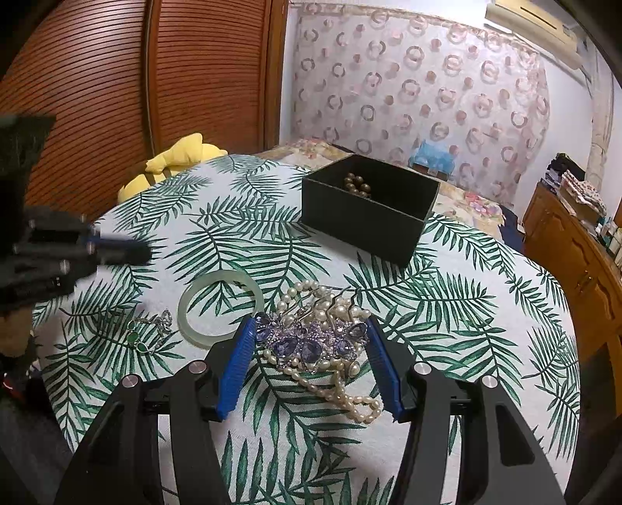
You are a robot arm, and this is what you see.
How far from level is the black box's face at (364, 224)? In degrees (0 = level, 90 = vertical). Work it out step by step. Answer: Normal (right, down, forward): [-0.56, 0.54, -0.63]
Up: [0.05, -0.76, -0.65]
Result: 88 degrees.
